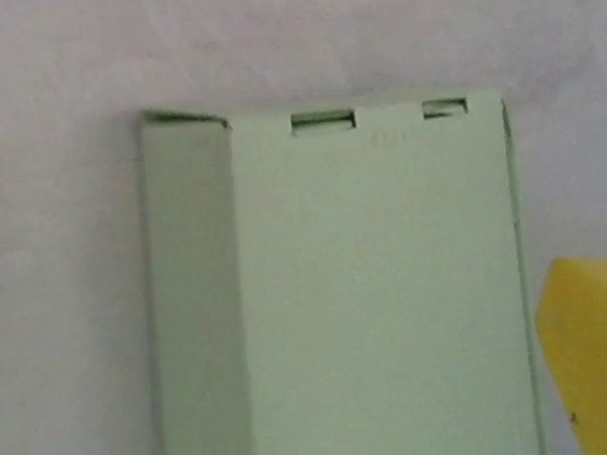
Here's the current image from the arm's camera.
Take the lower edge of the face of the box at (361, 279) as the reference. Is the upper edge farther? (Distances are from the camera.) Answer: No.
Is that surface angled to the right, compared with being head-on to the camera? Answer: Yes.
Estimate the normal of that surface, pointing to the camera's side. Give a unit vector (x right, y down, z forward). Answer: [0.67, 0.10, -0.73]
